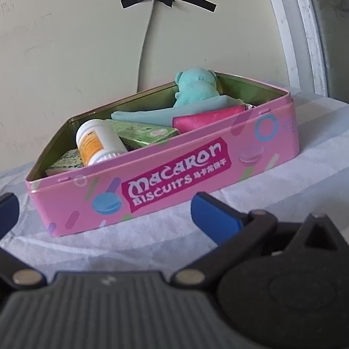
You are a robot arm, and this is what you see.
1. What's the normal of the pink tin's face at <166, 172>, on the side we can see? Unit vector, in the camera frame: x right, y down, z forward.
(0.20, 0.43, -0.88)
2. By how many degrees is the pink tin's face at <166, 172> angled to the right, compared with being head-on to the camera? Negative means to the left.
11
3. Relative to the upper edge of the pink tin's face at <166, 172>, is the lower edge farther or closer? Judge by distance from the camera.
farther
